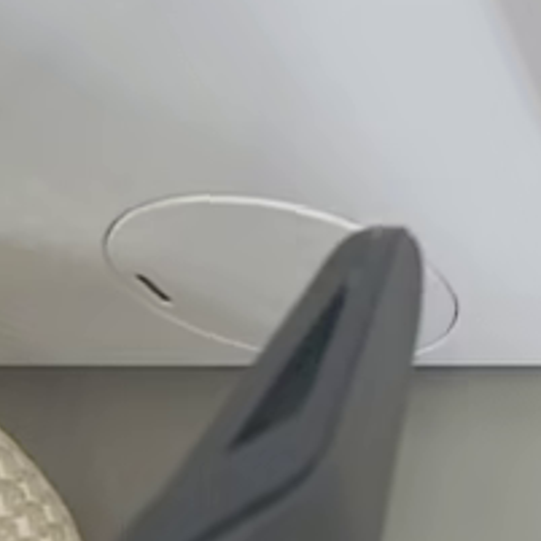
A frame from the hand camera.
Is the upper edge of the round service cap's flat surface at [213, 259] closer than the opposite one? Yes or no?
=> yes
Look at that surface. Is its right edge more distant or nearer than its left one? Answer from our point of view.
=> nearer
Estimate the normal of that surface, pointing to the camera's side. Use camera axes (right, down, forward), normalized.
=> x=-0.23, y=0.87, z=-0.43
